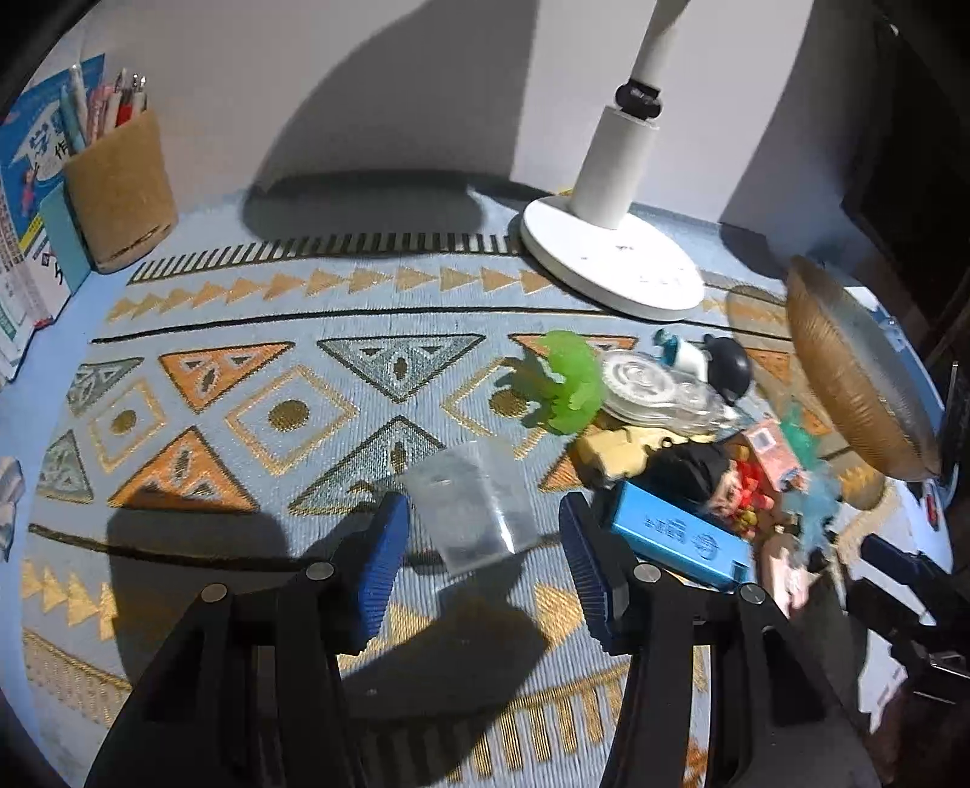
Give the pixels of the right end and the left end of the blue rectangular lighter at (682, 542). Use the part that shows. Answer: (754, 579) and (609, 503)
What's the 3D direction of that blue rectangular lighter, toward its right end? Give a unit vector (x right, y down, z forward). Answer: (0.87, 0.47, -0.15)
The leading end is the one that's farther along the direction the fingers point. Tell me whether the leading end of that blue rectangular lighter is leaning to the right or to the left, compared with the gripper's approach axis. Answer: left
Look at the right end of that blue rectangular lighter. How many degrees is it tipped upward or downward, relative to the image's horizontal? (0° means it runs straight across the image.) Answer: down by 28 deg
